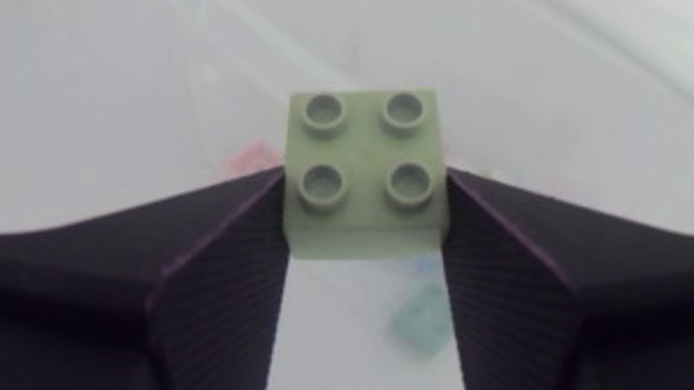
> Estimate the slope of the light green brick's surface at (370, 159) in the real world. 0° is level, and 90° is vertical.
22 deg
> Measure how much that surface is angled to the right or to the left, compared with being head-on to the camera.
left by 2 deg
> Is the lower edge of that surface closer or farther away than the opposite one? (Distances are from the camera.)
closer
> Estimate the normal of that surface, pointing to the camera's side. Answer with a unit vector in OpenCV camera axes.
[-0.07, -0.27, -0.96]
